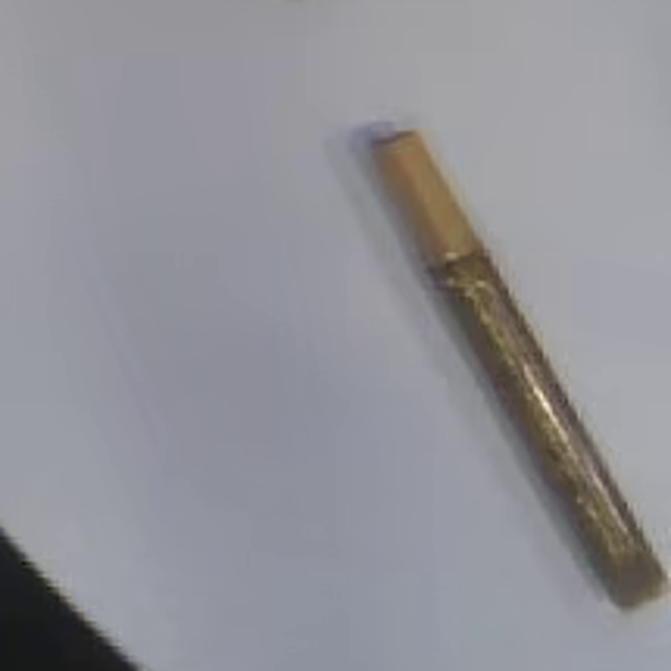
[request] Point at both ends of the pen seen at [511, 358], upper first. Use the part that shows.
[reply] [388, 136] and [645, 603]
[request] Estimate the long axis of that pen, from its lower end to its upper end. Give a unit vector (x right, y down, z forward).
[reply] [-0.42, -0.87, -0.25]
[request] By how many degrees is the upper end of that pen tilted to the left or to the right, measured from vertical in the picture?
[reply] To the left by 29 degrees.
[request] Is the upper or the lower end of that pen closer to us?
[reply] The upper end.
